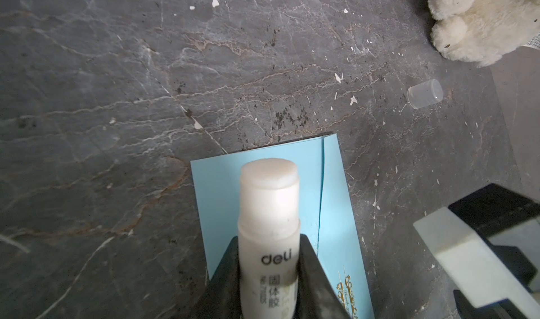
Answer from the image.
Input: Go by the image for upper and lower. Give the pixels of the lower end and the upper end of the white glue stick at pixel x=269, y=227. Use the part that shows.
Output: x=271, y=318 and x=268, y=158
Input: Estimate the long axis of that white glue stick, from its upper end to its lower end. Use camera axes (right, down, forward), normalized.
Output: x=0.02, y=0.98, z=0.21
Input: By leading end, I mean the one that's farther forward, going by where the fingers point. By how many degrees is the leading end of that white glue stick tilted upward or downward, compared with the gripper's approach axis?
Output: 70° up
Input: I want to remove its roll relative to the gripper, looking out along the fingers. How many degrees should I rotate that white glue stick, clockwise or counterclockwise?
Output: turn it 1° CW
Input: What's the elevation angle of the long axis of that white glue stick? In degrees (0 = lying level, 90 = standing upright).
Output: 16°
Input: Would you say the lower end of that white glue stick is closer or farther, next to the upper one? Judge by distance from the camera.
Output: farther
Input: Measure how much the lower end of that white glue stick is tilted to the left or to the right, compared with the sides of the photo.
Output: 1° right
